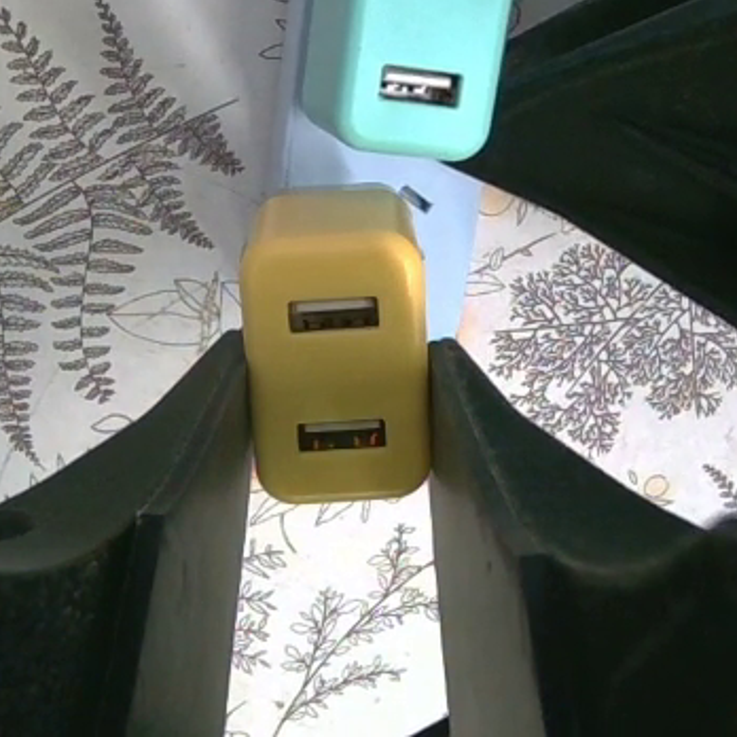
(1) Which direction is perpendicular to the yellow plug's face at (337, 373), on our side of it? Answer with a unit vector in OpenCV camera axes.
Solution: [0.03, 0.38, -0.92]
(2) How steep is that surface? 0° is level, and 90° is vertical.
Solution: 11 deg
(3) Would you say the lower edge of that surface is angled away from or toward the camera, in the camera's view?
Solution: Away
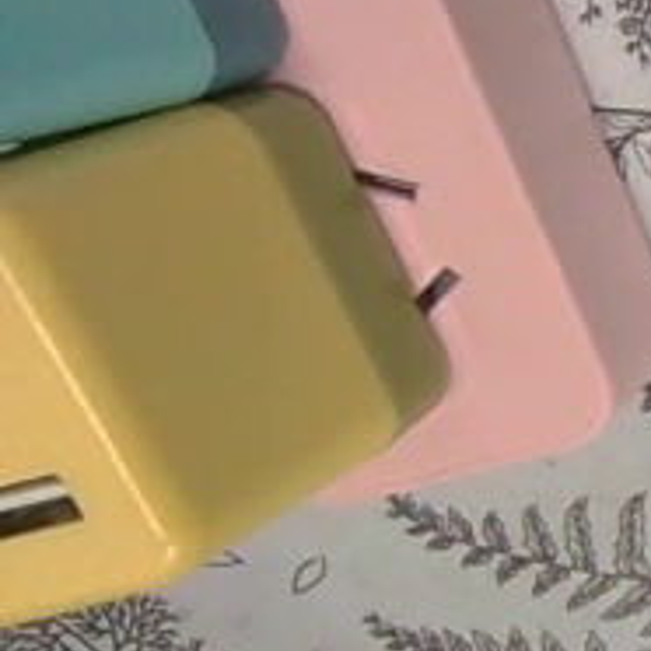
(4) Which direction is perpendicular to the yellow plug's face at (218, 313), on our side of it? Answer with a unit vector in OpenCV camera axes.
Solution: [0.76, -0.24, -0.60]
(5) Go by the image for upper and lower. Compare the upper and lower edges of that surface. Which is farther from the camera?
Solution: The upper edge
